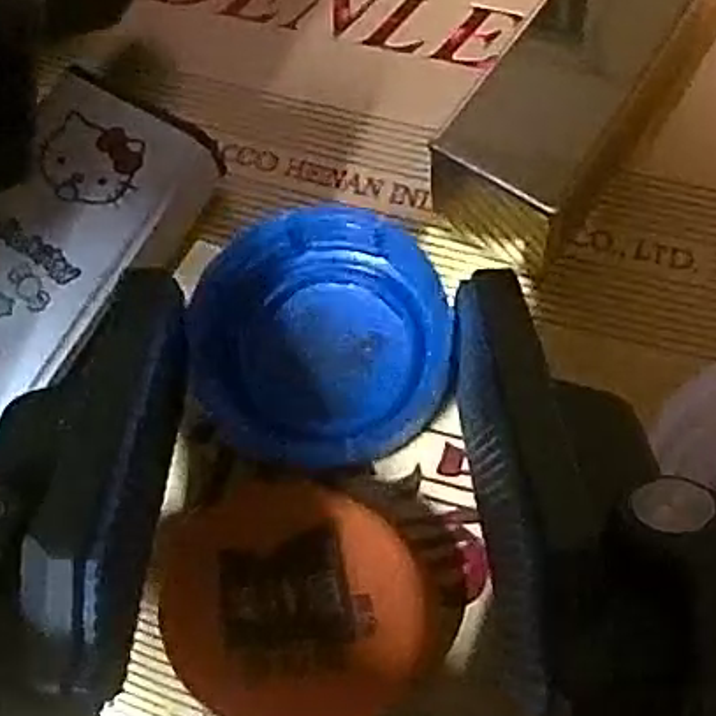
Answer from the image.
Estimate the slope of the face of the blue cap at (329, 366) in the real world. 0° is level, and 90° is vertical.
8°.
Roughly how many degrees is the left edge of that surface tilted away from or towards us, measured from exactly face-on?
8° away.
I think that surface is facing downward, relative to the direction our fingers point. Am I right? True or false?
False.
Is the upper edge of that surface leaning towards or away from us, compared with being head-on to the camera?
Away.
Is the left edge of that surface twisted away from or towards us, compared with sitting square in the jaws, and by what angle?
8° away.
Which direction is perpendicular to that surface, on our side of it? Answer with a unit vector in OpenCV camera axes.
x=-0.11, y=-0.21, z=-0.97
